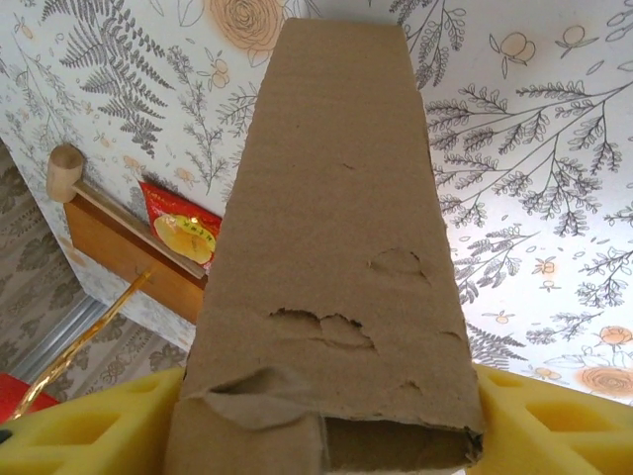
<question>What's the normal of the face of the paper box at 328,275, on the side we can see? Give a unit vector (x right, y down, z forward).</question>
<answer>[0.05, -0.61, -0.79]</answer>
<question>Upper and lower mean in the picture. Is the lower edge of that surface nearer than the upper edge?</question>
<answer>yes</answer>
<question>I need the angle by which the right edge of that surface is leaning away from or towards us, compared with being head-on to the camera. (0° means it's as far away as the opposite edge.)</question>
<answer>5 degrees away</answer>
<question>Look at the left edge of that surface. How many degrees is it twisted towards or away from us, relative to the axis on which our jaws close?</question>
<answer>4 degrees towards</answer>
